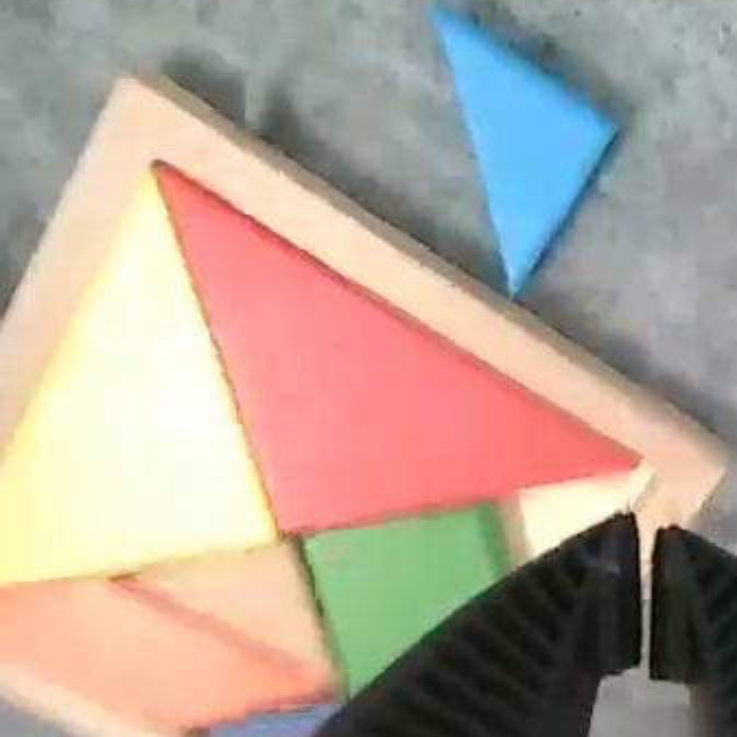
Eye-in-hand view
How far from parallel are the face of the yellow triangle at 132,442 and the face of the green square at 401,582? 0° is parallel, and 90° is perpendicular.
5°
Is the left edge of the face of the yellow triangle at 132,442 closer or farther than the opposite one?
farther
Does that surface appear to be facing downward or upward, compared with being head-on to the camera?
down
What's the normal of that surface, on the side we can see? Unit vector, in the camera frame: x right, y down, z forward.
x=-0.31, y=0.19, z=-0.93
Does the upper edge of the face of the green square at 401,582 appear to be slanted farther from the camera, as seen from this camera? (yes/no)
no
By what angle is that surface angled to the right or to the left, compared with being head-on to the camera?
14° left
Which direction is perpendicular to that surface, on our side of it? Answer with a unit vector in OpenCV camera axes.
x=-0.26, y=0.27, z=-0.93
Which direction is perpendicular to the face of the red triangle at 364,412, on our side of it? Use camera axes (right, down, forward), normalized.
x=-0.31, y=0.19, z=-0.93
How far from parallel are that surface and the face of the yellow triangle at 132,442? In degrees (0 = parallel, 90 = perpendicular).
0°
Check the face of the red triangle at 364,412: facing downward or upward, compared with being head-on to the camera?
down
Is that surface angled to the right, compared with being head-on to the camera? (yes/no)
no
